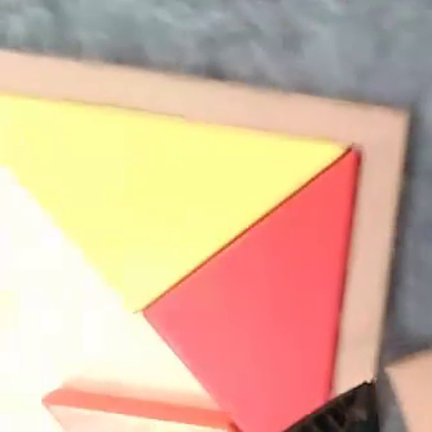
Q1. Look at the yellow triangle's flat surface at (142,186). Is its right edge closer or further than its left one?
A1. closer

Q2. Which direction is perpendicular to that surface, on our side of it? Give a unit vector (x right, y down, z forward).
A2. (-0.34, 0.03, -0.94)

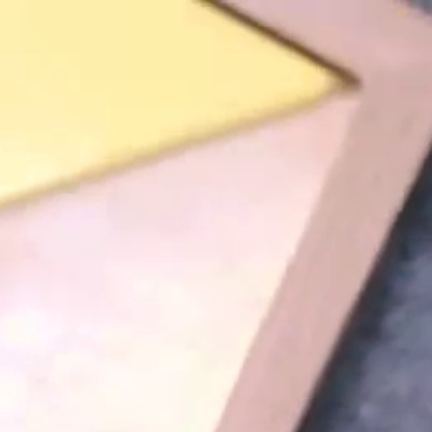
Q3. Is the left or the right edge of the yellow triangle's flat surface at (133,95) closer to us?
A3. the right edge

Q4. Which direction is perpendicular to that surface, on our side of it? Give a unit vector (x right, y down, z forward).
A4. (-0.30, 0.15, -0.94)

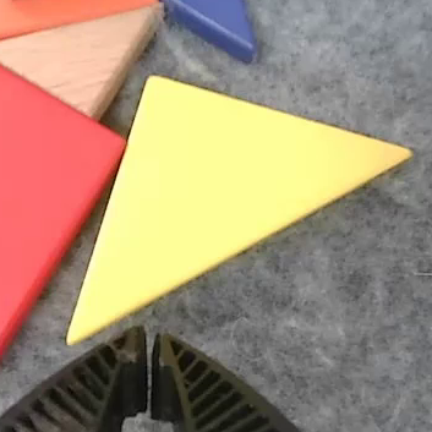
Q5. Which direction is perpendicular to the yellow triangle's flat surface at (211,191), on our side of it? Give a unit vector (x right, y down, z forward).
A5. (0.12, -0.17, -0.98)

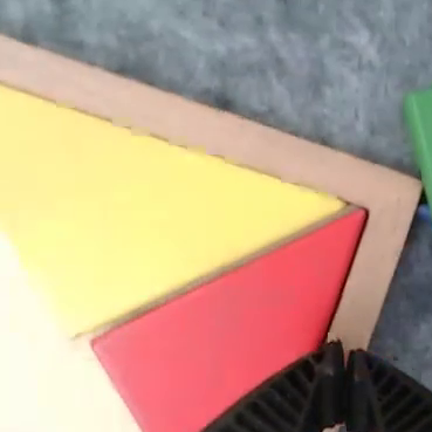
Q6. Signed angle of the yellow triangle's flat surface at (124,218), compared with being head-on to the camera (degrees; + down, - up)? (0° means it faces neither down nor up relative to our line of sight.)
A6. 0

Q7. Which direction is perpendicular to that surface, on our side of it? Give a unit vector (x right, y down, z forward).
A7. (-0.23, 0.00, -0.97)

